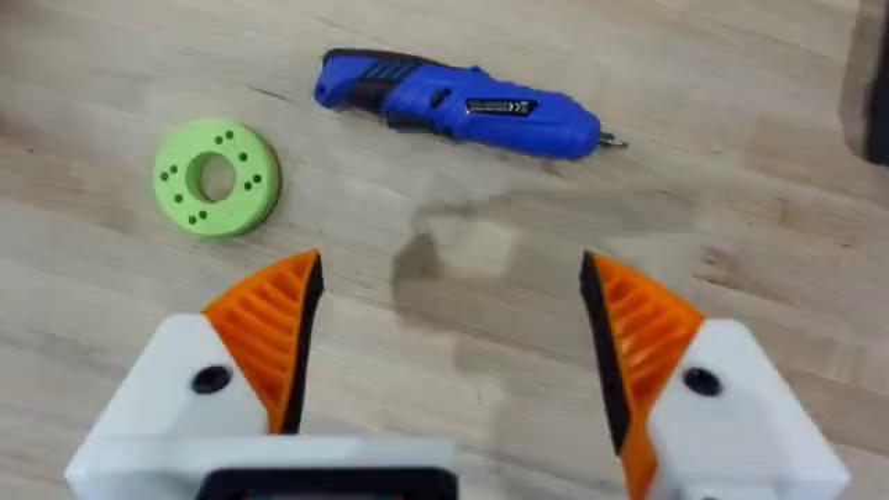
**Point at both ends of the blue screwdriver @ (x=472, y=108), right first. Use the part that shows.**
(x=625, y=145) and (x=316, y=70)

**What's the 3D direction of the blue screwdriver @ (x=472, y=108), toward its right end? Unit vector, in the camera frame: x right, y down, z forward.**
x=0.97, y=0.25, z=-0.06

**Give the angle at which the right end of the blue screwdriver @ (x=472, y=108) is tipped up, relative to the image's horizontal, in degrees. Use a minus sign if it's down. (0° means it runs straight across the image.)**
-14

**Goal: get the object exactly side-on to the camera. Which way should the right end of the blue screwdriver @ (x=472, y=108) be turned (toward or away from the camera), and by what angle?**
Turn it 5° away from the camera.

